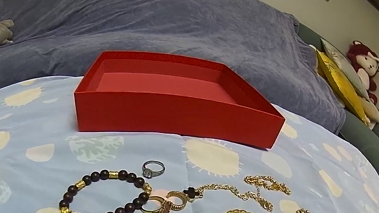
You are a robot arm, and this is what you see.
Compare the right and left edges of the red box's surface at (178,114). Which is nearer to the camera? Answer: The left edge
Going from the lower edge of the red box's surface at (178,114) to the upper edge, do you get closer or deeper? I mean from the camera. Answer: Closer
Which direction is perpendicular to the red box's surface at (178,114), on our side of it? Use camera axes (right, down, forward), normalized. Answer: [0.19, 0.43, -0.88]
